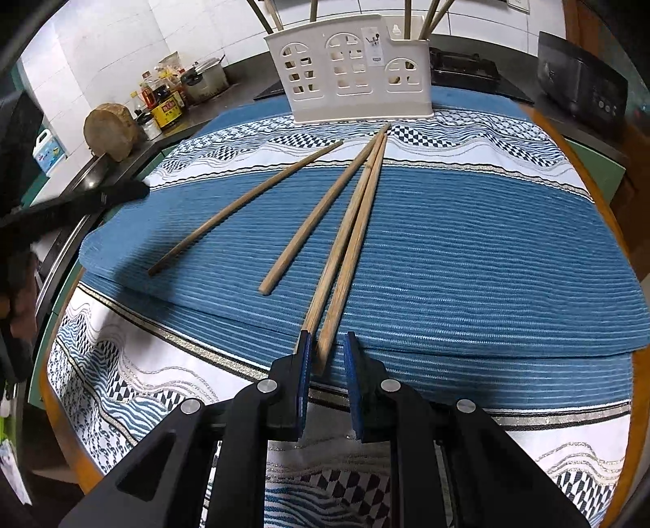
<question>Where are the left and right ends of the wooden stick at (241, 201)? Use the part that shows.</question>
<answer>(149, 274) and (343, 141)</answer>
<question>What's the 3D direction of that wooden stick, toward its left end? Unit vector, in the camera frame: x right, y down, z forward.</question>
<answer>x=-0.79, y=0.58, z=-0.20</answer>
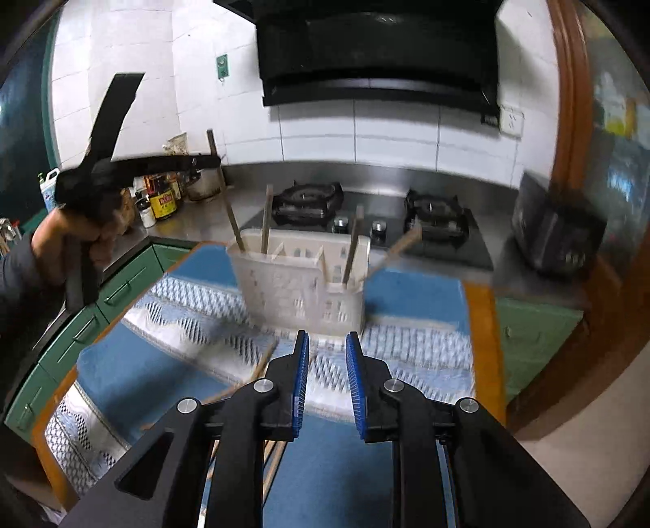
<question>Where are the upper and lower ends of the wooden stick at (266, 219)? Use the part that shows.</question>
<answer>(270, 184) and (263, 254)</answer>
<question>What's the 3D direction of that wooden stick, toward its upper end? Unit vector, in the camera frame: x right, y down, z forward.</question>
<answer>x=0.23, y=-0.64, z=-0.73</answer>
